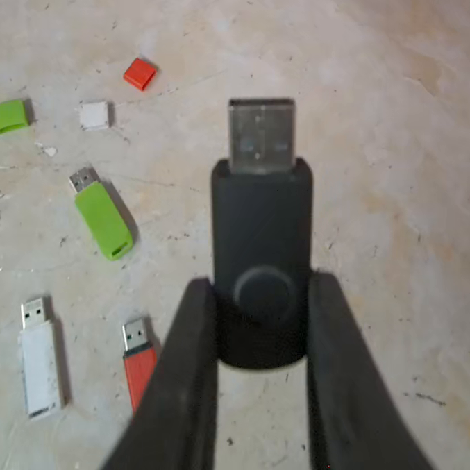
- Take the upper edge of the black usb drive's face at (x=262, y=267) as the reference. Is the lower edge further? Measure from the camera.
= Yes.
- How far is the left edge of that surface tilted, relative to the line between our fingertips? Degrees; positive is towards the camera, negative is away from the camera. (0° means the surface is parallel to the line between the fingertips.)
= 3
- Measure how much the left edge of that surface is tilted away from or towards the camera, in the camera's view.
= Towards the camera by 3 degrees.
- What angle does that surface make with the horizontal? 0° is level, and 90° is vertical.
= 36 degrees.
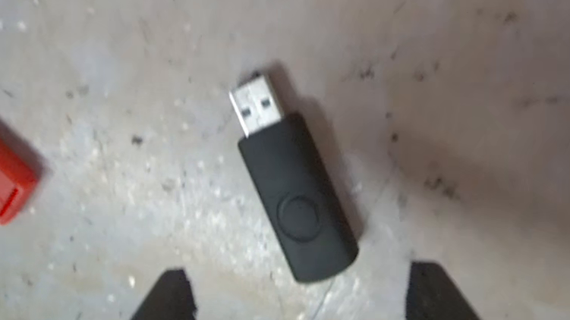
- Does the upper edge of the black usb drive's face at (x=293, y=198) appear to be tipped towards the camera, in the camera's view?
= Yes.
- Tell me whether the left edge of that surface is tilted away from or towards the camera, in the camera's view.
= Away from the camera.
